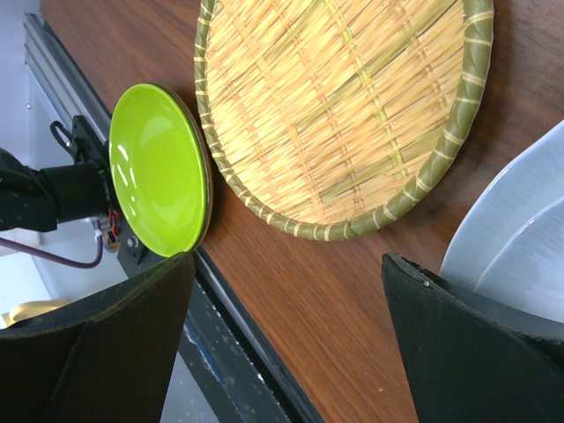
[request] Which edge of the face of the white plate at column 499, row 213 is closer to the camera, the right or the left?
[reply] Right.
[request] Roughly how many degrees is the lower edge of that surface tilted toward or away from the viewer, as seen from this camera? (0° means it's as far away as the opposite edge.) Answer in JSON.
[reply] {"direction": "away", "degrees": 11}
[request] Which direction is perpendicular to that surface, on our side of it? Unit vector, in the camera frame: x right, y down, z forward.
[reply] x=-0.73, y=0.17, z=-0.66
